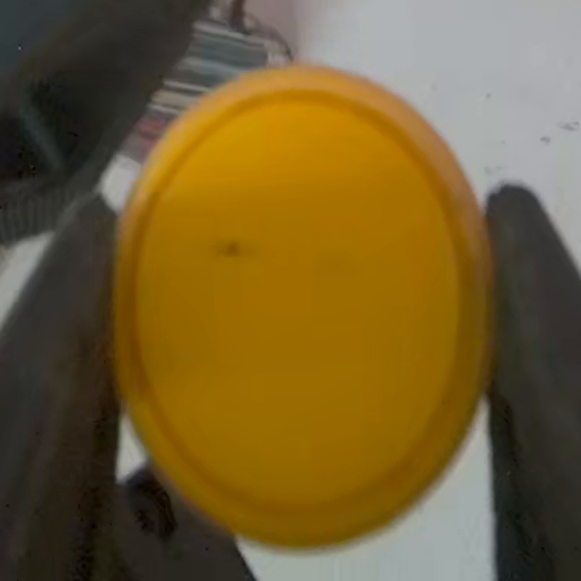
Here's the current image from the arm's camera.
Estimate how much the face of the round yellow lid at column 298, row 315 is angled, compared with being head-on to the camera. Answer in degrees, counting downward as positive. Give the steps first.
Normal (right, down, forward): [-0.09, 0.21, -0.97]
Result: 13

